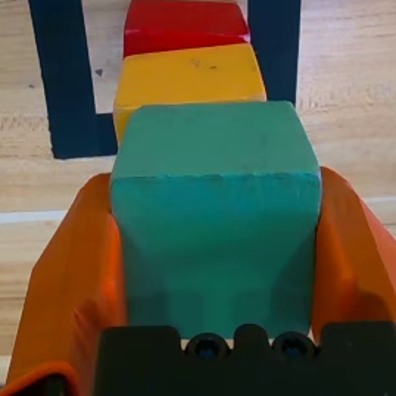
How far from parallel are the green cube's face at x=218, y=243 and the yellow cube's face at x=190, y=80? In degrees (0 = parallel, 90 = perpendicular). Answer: 80°.
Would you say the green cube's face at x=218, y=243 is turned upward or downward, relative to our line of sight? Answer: Down.
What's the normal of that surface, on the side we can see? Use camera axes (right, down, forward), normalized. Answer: [-0.01, 0.48, -0.87]
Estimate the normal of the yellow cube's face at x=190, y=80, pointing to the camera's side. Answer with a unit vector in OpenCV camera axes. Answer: [-0.07, -0.78, -0.62]
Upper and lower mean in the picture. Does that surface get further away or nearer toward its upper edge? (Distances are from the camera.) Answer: Further away.
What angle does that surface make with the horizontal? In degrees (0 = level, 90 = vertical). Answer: 85°.
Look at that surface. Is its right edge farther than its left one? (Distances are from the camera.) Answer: No.
